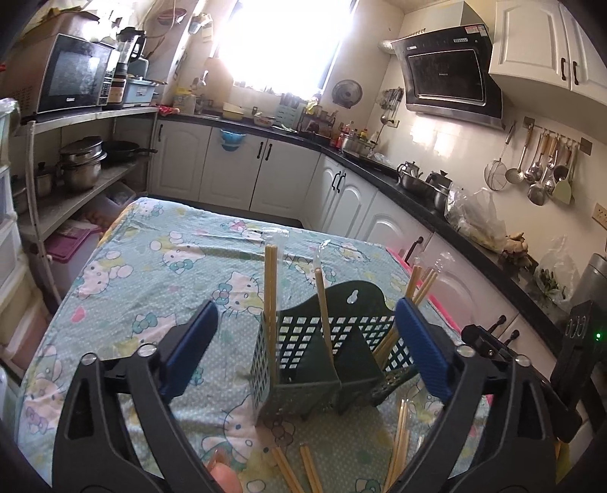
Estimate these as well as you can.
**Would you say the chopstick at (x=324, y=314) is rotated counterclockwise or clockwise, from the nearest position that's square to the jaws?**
Counterclockwise.

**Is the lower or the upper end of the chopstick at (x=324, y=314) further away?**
The lower end.

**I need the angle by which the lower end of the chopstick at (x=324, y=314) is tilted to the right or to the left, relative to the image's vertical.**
8 degrees to the right.

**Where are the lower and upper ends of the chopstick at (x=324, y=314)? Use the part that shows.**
(x=331, y=362) and (x=317, y=267)

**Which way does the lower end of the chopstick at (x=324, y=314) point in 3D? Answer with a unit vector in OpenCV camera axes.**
(0.16, 0.96, 0.23)

